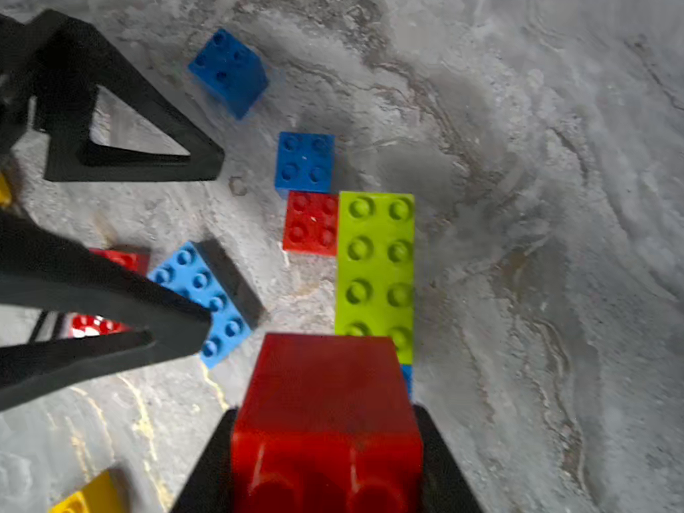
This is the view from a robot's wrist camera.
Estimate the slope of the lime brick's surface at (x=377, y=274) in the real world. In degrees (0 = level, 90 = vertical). 1°
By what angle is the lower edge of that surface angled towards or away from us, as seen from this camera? 2° towards us
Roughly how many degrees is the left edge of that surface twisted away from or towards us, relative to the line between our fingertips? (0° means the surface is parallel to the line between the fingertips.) 2° away from us
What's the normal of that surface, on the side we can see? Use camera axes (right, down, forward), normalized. x=-0.01, y=-0.07, z=-1.00
